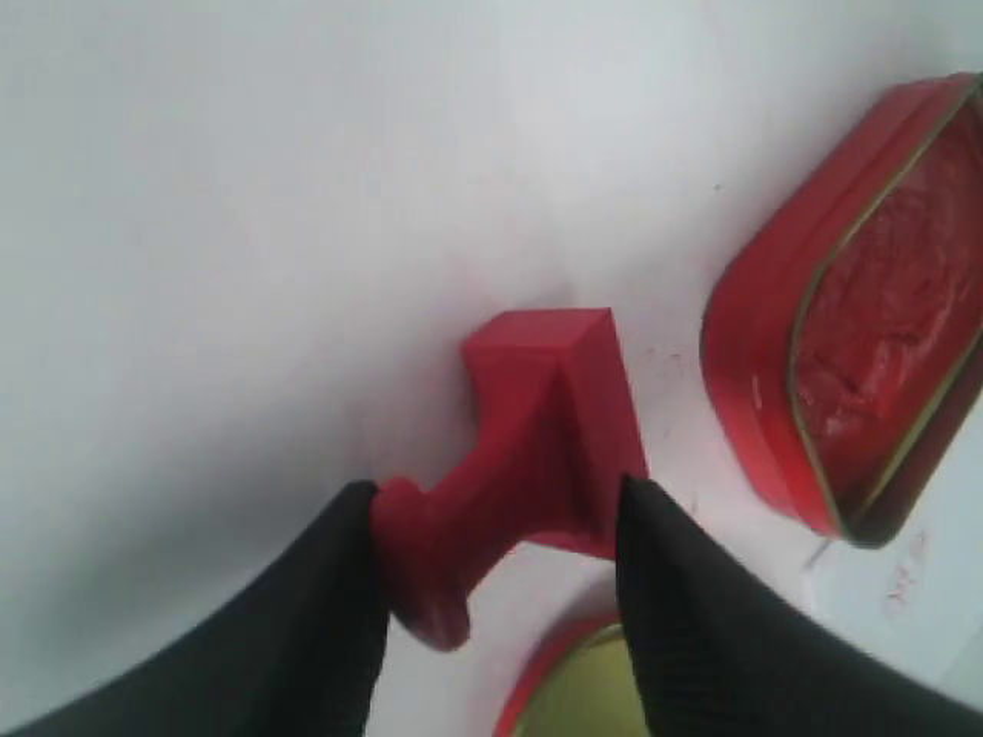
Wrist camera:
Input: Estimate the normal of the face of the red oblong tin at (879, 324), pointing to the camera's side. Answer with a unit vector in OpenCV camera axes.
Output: (0.58, 0.13, -0.81)
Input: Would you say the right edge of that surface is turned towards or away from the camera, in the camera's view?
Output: Away from the camera
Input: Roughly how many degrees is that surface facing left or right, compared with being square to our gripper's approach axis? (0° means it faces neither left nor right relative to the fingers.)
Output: 36 deg right
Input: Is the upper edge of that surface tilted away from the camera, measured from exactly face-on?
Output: No
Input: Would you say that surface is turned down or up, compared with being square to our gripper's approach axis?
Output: Up
